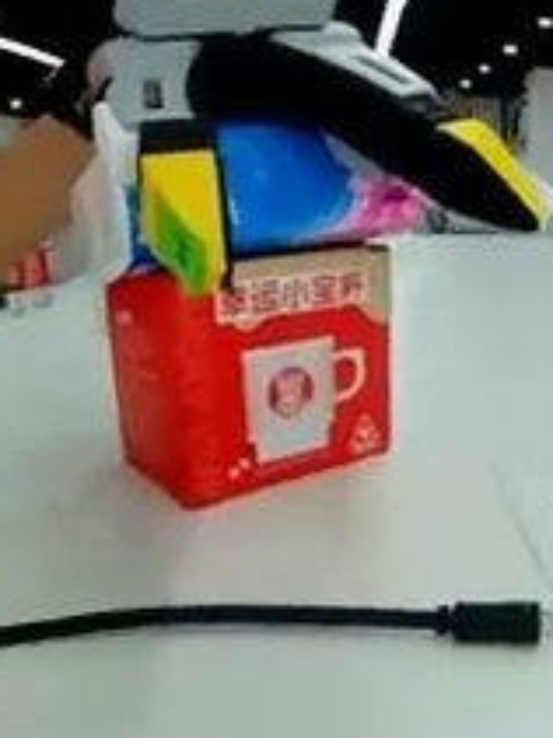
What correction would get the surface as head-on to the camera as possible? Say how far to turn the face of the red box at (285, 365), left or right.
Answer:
turn it left by 30°
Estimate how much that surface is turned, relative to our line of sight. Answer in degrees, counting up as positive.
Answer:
-11
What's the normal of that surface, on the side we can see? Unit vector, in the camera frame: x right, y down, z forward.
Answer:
x=0.49, y=0.17, z=-0.85
